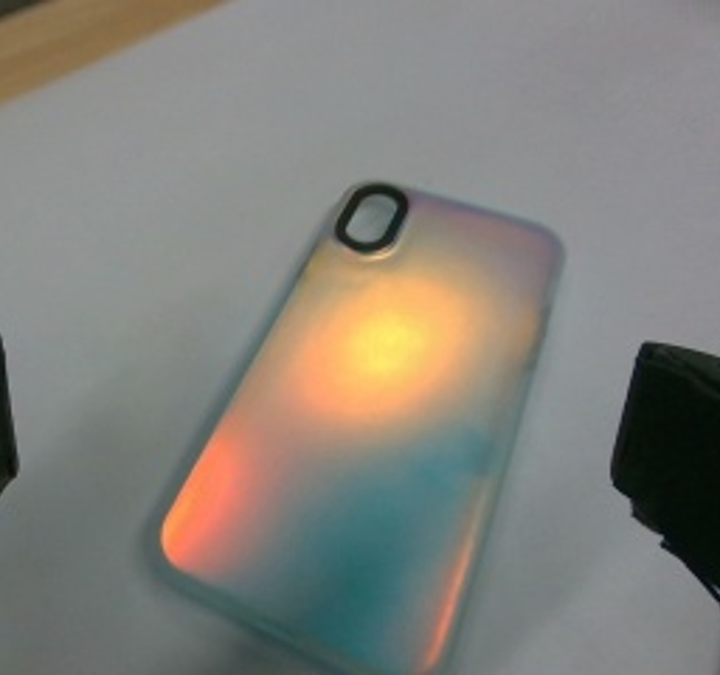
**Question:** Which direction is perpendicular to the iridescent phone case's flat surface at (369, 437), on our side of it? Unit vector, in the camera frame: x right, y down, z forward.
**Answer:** [0.12, -0.54, -0.84]

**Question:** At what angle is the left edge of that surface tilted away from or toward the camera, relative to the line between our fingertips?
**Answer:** 1 deg away from the camera

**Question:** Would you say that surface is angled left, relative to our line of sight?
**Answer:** no

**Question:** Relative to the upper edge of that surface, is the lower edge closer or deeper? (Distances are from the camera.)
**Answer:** closer

